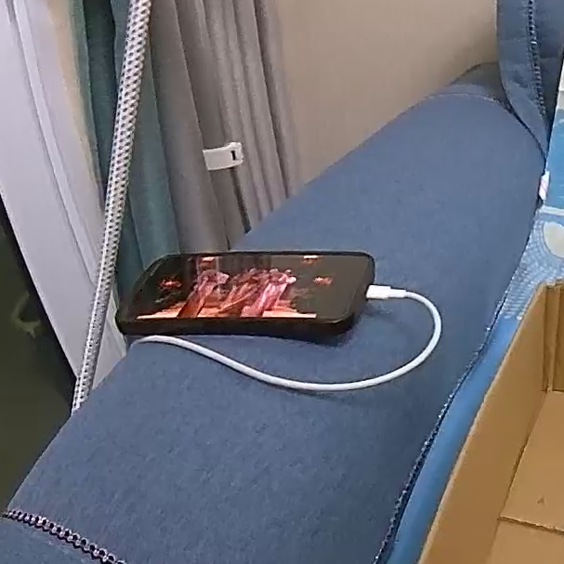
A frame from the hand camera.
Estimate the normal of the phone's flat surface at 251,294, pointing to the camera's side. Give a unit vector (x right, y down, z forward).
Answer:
(-0.15, -0.83, -0.54)
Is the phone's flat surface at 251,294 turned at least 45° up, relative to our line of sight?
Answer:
yes
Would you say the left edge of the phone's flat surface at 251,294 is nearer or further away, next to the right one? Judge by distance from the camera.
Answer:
further away
